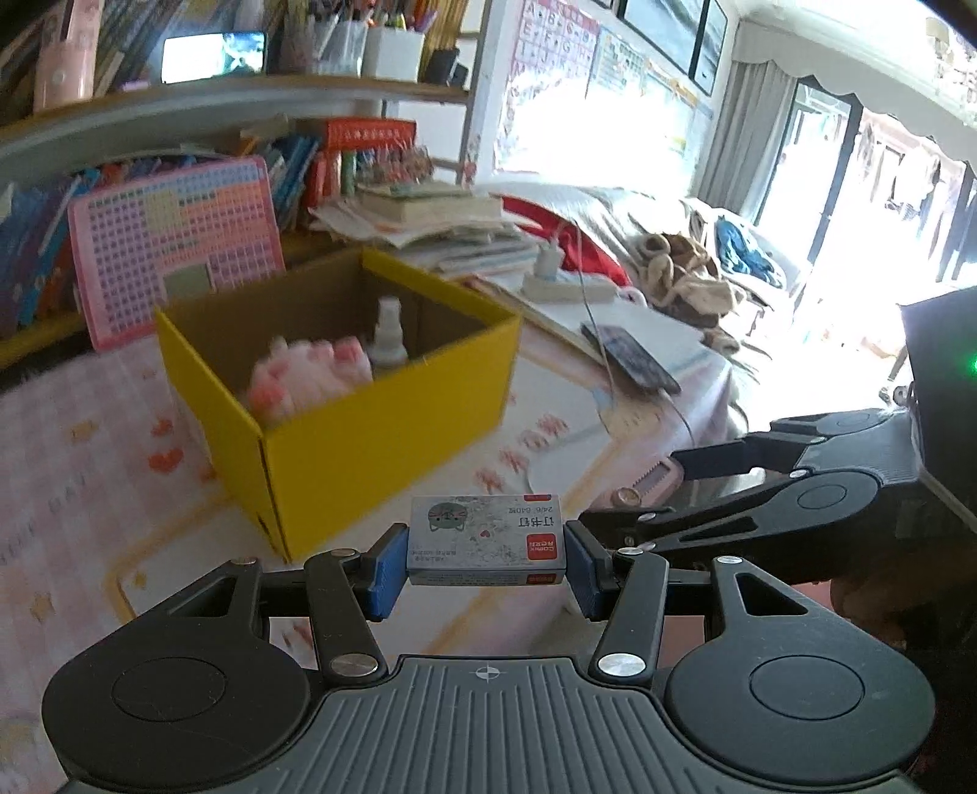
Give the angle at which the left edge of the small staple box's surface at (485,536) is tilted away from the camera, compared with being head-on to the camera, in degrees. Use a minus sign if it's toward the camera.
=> 1
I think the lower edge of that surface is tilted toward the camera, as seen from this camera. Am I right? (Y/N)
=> Y
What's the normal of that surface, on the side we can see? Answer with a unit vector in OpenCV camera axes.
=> [-0.01, -0.73, -0.69]
